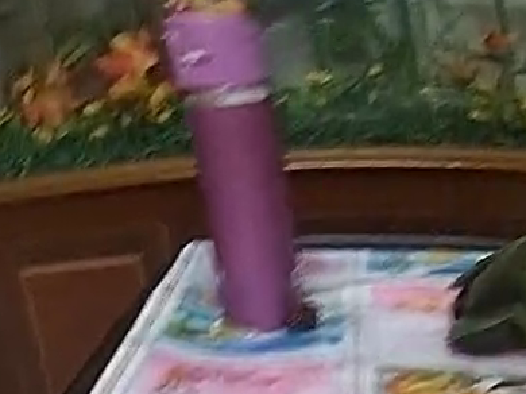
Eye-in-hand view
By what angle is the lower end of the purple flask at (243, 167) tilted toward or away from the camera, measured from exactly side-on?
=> away by 11°
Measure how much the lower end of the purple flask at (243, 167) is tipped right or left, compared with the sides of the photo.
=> right by 11°
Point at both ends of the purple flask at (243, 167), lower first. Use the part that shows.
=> (268, 330) and (208, 7)
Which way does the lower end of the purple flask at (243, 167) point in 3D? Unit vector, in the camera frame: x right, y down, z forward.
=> [0.12, 0.97, 0.21]
